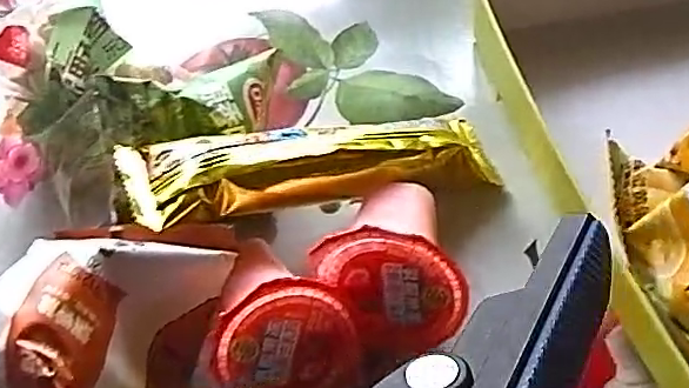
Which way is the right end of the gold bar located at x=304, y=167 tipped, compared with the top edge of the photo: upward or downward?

up

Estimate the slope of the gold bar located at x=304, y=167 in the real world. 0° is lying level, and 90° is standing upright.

17°

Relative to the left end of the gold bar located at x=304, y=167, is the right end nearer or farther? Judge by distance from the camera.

farther

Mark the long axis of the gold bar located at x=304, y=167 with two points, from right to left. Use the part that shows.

x=495, y=138 and x=118, y=192

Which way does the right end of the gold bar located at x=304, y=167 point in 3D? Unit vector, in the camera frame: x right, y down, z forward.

(0.93, -0.17, 0.34)

